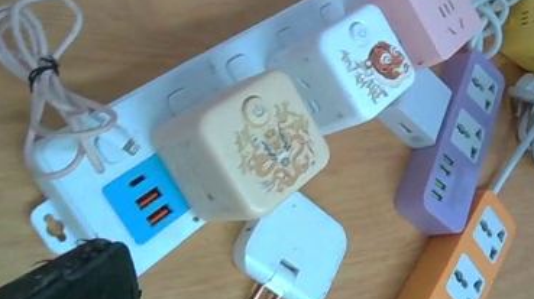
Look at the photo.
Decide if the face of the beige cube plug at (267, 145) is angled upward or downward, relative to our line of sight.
upward
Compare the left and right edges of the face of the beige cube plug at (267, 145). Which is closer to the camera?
the left edge
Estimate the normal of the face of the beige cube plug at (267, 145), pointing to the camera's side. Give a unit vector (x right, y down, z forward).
x=0.50, y=-0.12, z=-0.86
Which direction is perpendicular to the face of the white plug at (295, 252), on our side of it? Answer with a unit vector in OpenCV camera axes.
x=0.49, y=-0.14, z=-0.86
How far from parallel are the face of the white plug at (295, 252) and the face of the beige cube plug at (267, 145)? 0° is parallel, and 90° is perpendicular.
1 degree
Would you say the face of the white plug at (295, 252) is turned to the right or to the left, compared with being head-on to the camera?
to the right
